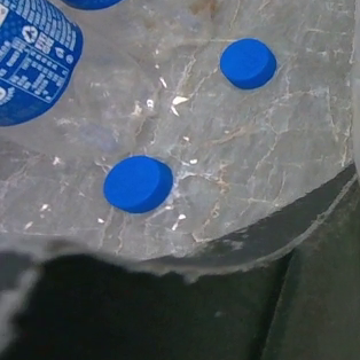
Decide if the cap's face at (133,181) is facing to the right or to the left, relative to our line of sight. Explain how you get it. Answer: Normal (right, down, forward): [-0.41, -0.27, -0.87]
Result: Left.
